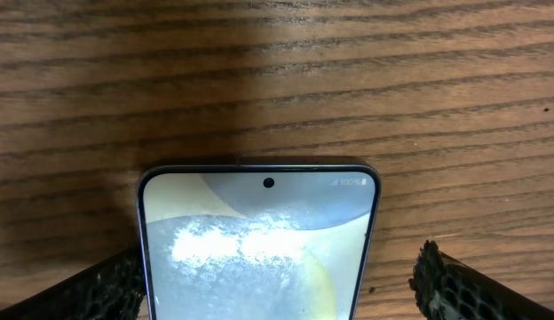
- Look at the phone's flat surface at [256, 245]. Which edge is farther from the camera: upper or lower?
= lower
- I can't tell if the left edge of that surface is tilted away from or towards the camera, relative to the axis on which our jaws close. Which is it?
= towards
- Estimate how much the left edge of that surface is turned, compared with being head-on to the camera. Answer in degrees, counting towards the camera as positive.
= 6
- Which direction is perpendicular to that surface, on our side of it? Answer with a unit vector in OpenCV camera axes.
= (0.15, 0.33, -0.93)
